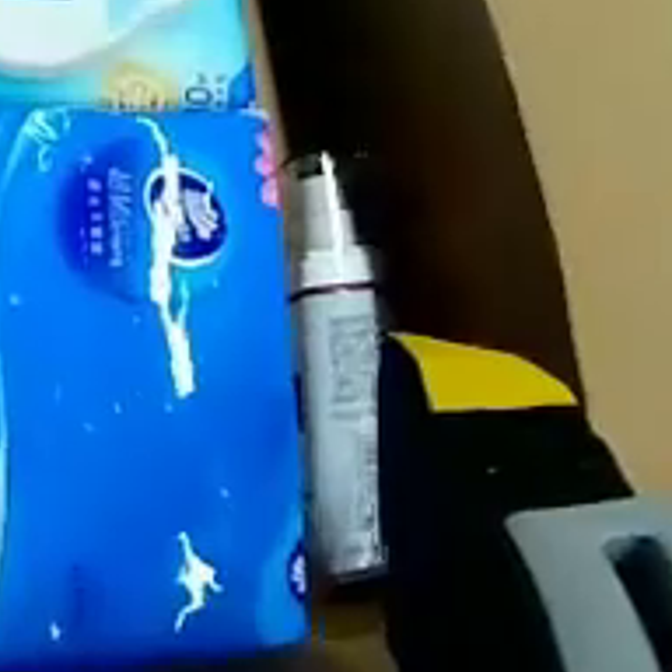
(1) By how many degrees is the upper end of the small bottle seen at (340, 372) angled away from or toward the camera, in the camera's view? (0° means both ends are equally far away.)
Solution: 3° away
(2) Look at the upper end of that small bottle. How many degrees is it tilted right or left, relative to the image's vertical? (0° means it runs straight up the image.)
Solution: 4° left
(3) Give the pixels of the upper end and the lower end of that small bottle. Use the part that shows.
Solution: (316, 157) and (350, 585)
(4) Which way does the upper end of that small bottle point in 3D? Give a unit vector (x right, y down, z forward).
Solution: [-0.12, -0.99, 0.10]
